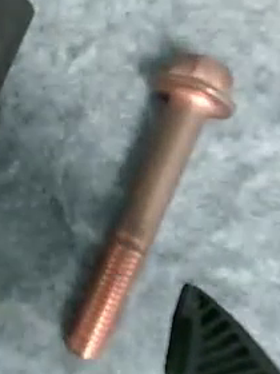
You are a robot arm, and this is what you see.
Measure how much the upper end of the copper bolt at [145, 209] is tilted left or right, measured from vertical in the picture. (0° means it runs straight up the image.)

24 deg right.

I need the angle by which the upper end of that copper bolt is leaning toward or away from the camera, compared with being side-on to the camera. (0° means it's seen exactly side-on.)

6 deg away.

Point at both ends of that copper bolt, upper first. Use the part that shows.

[212, 59] and [79, 356]

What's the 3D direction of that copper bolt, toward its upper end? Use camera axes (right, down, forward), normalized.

x=0.40, y=-0.91, z=0.13

